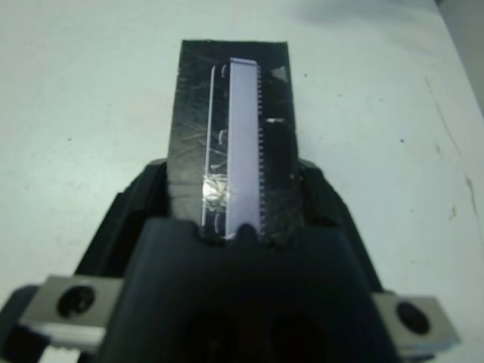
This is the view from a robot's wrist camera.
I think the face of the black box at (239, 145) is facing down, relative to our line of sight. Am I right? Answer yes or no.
no
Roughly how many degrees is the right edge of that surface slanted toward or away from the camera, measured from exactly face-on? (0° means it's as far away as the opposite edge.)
2 deg away
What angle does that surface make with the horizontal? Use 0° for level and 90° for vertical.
8 deg
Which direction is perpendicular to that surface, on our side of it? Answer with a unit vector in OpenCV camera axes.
[0.04, -0.34, -0.94]
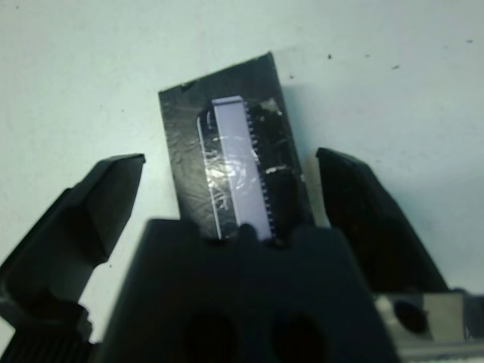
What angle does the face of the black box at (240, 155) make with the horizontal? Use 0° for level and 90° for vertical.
1 deg
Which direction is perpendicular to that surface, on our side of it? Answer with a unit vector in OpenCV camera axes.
[-0.10, -0.03, -0.99]
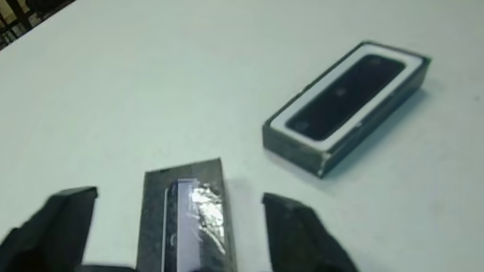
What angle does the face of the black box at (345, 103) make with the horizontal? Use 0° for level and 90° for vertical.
2 deg
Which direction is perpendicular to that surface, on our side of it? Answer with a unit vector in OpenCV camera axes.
[-0.09, -0.71, -0.70]
